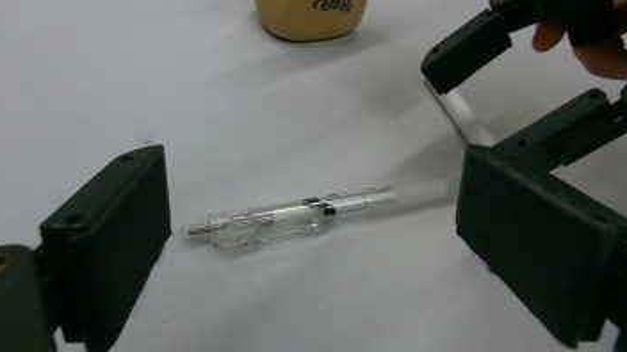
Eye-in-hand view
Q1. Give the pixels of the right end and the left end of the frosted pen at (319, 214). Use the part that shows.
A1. (458, 185) and (184, 241)

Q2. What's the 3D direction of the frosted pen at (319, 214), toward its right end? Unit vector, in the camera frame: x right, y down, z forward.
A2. (0.93, -0.16, 0.34)

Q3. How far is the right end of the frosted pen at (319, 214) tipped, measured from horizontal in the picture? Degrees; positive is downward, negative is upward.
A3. -11

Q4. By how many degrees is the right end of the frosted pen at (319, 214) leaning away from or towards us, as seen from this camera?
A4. 22° away from us

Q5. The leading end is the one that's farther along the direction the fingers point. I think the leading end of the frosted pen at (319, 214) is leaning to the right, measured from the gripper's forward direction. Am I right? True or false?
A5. True

